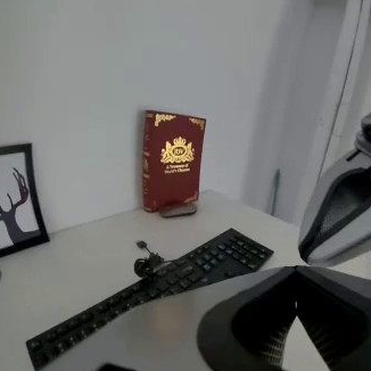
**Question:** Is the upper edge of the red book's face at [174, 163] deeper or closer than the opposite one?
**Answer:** Closer.

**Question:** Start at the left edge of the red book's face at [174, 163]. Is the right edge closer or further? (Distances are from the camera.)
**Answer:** Further.

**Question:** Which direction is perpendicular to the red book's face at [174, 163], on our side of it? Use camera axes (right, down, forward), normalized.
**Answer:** [0.52, 0.29, -0.81]

